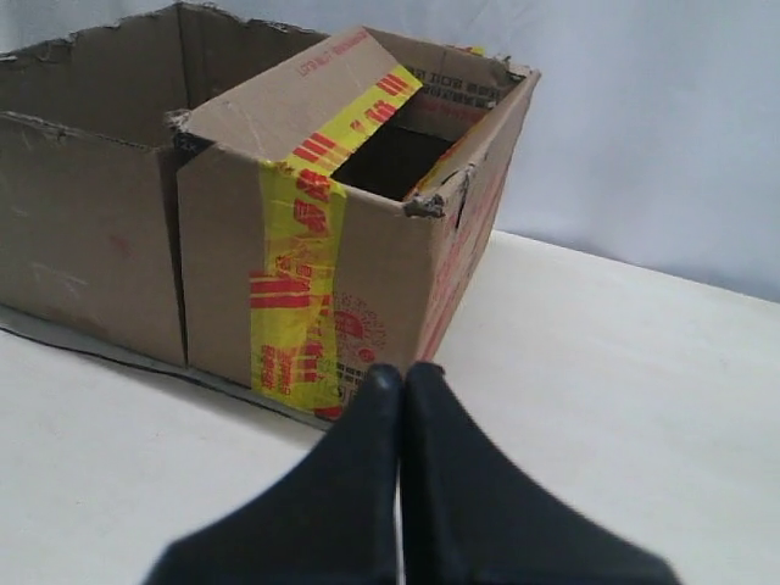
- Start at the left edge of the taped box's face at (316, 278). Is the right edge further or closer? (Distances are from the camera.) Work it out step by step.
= Normal (right, down, forward): x=-0.32, y=0.58, z=-0.75
Result: Closer.
